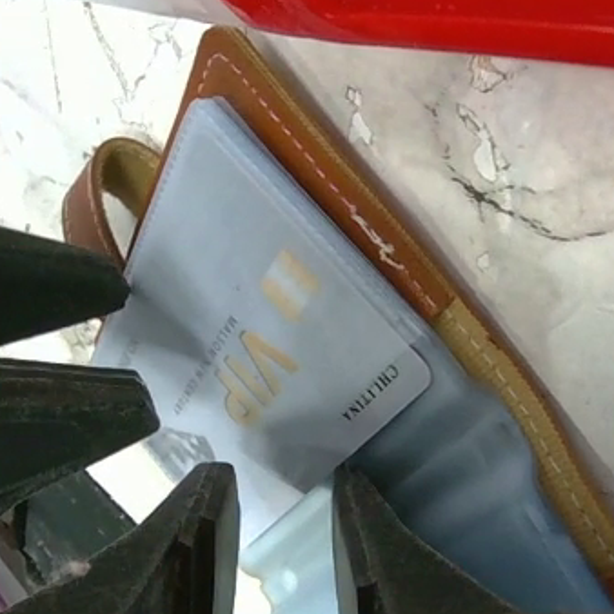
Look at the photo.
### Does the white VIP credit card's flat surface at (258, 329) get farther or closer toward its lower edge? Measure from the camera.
farther

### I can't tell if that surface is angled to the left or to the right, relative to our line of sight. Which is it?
to the left

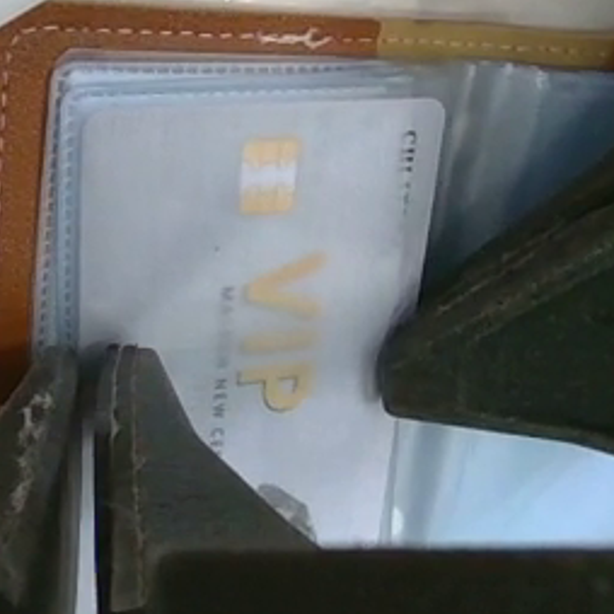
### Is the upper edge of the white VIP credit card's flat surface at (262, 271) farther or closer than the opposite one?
closer

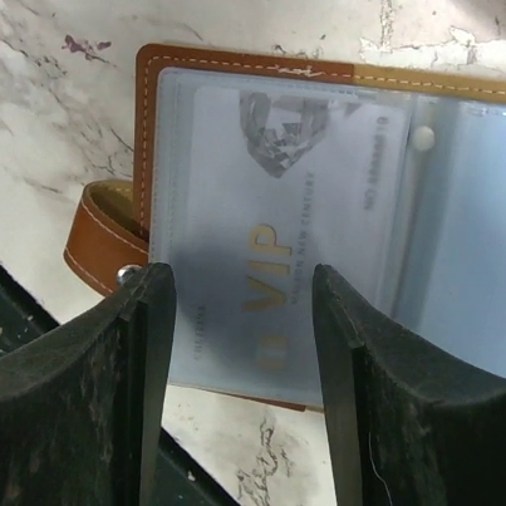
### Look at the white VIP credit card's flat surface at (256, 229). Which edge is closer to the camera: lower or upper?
the upper edge

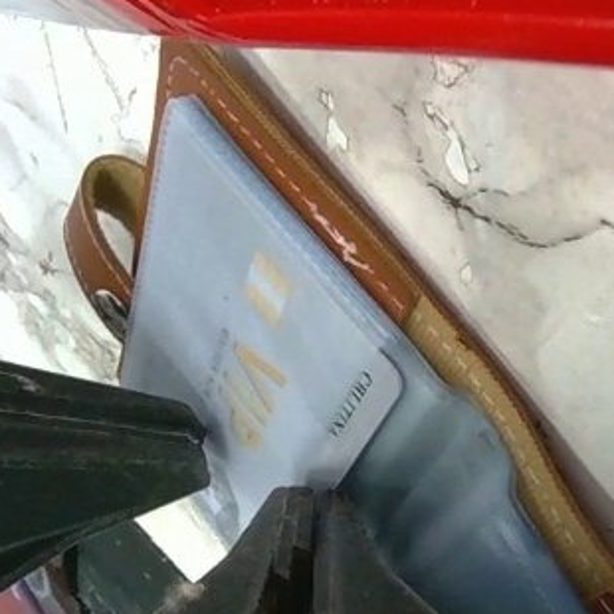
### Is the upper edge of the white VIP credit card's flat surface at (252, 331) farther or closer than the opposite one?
closer

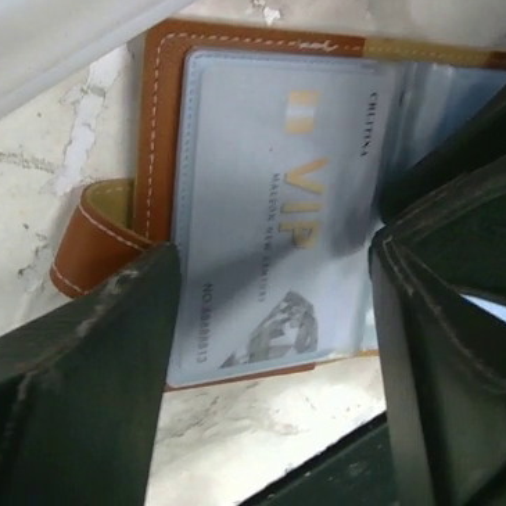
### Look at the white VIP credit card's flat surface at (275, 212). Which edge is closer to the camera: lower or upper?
the upper edge

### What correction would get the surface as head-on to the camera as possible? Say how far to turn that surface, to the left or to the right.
turn it to the left by 24 degrees

